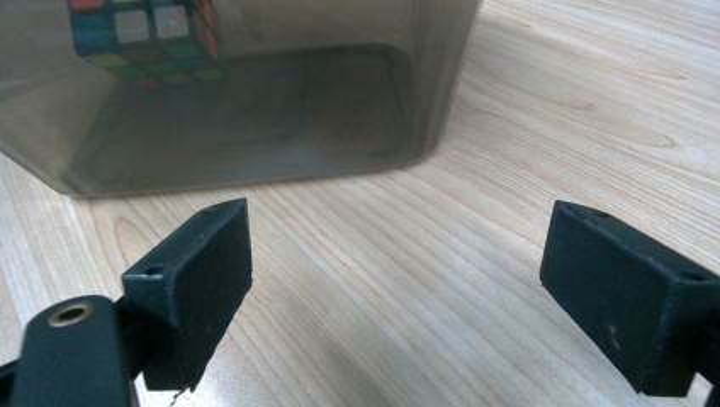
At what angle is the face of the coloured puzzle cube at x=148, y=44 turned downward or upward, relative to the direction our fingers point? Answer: downward by 40 deg
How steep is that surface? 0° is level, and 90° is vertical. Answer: 84 deg
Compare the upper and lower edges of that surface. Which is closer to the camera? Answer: the upper edge
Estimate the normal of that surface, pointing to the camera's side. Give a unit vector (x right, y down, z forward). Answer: [0.10, 0.84, -0.53]
